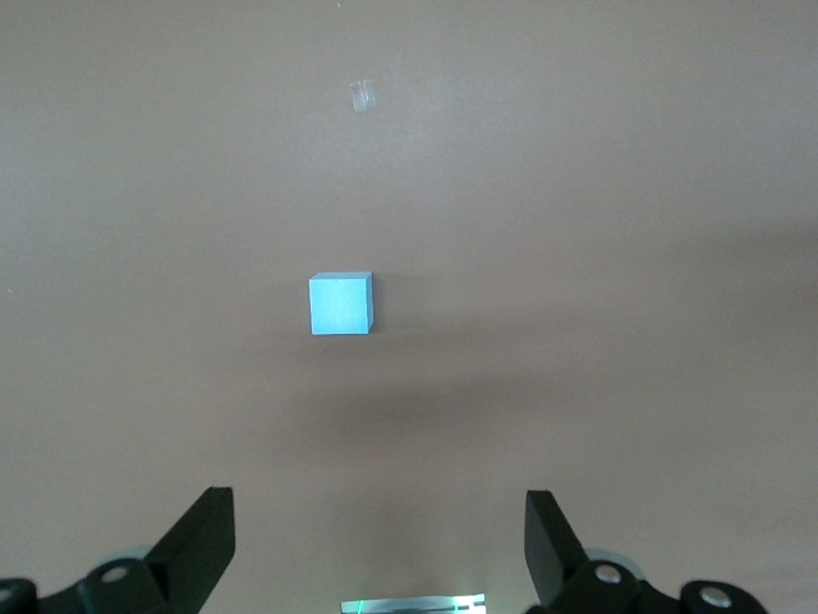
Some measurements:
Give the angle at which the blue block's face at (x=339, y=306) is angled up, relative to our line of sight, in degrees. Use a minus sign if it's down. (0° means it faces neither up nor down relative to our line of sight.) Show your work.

Normal (right, down, forward): [-0.04, 0.14, -0.99]
Result: -8

